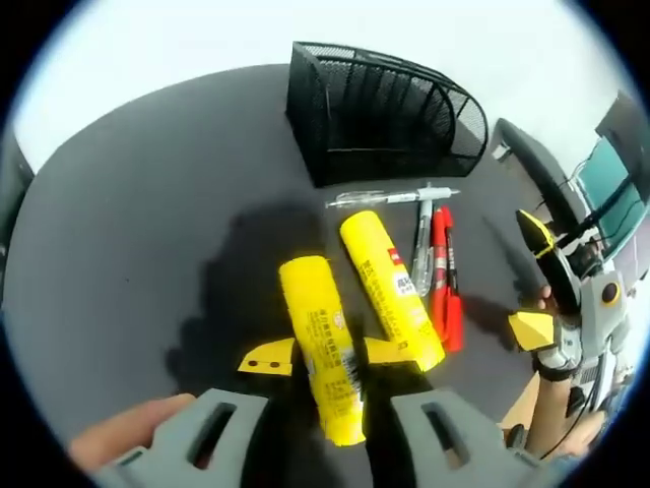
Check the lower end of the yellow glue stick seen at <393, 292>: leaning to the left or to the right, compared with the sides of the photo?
right
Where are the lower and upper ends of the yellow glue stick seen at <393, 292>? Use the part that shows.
<429, 369> and <352, 215>
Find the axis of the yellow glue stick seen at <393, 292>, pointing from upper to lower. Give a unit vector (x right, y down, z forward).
x=0.38, y=0.84, z=-0.39
